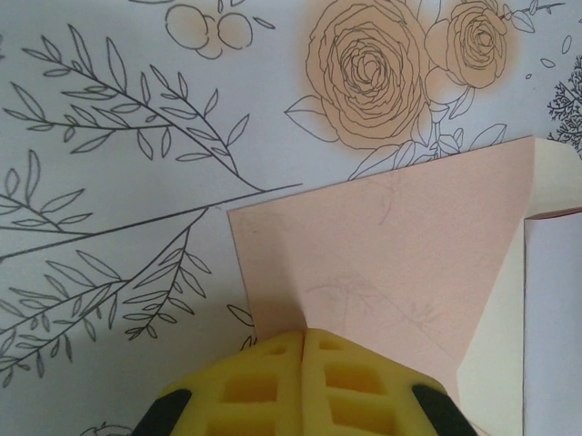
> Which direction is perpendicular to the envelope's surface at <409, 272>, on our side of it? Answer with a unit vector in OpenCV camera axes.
[0.39, 0.09, -0.92]
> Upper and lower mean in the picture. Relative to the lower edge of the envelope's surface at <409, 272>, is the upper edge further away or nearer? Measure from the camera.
nearer
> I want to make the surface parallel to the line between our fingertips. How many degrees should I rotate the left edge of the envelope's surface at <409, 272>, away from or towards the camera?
turn it 24° away from the camera
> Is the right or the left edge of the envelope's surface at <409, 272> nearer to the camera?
left
